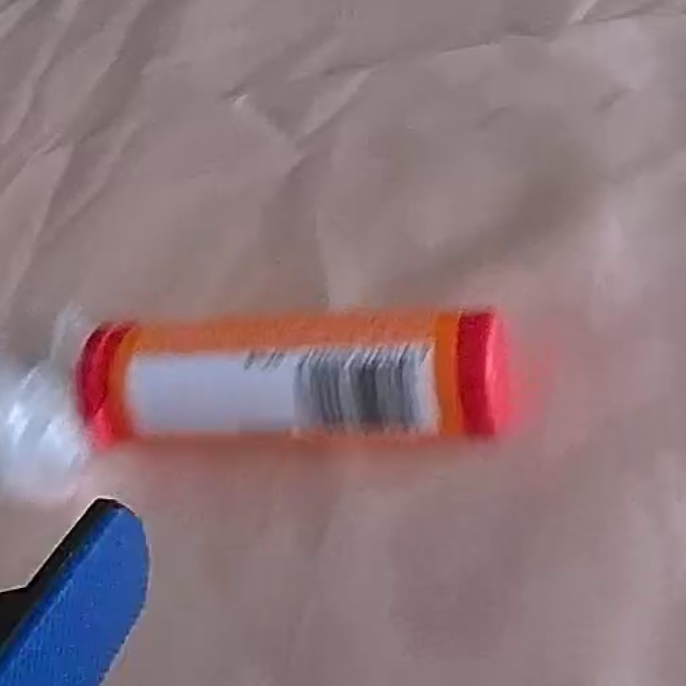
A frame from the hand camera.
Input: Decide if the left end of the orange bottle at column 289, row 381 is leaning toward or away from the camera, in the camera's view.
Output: away from the camera
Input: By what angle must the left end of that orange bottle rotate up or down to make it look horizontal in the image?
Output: turn it up by 3 degrees
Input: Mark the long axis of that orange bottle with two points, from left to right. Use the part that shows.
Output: column 70, row 390 and column 509, row 367
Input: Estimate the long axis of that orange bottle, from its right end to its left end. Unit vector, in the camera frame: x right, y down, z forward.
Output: x=-0.94, y=0.07, z=0.34
